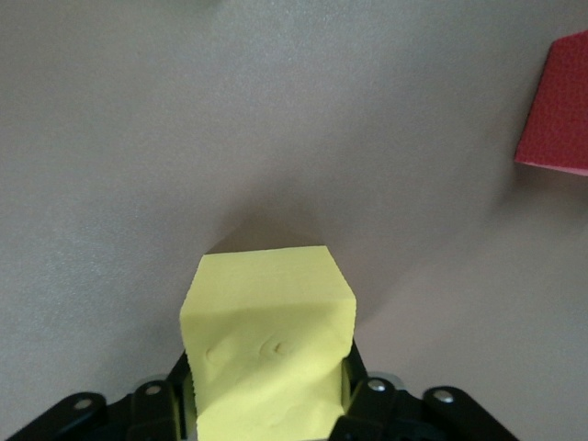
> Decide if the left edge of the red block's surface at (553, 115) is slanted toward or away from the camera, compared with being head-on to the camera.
Away.
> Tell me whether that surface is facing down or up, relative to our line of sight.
Up.
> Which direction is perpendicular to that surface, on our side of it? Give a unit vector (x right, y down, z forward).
[-0.97, -0.16, -0.18]
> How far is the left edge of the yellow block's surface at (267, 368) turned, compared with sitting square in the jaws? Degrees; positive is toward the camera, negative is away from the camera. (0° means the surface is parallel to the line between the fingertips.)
8
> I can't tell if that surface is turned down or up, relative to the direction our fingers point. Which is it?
Down.
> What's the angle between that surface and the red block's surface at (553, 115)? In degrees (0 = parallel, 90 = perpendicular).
90 degrees.
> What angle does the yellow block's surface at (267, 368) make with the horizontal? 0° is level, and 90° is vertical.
2 degrees.
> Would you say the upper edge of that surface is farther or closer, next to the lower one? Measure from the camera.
Closer.
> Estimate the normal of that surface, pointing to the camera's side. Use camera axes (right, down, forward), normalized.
[0.14, 0.25, -0.96]
